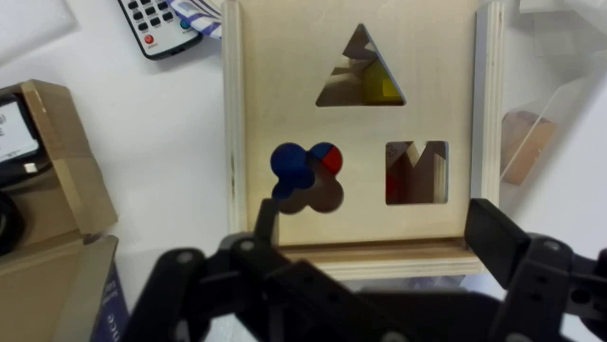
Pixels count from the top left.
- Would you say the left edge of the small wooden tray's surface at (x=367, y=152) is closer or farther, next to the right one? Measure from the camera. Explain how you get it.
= Normal (right, down, forward): [0.07, 0.04, -1.00]
Result: Closer
